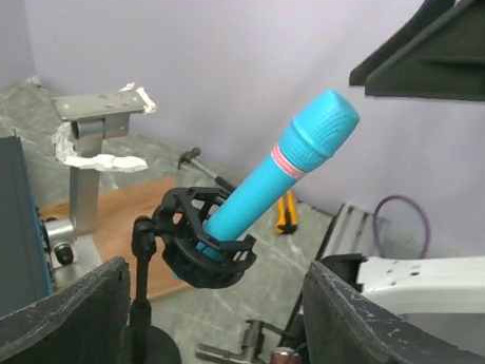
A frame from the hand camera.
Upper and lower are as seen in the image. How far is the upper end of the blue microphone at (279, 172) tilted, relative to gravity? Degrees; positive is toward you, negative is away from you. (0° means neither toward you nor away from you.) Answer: -16
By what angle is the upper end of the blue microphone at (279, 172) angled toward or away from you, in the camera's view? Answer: Toward by 23°
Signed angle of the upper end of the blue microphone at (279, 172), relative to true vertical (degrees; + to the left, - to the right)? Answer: -27
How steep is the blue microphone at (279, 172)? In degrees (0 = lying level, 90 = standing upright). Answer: 60°
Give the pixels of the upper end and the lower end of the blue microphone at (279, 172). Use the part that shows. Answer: (347, 102) and (213, 239)
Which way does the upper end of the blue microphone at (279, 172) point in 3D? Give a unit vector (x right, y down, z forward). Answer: x=0.62, y=-0.66, z=-0.43
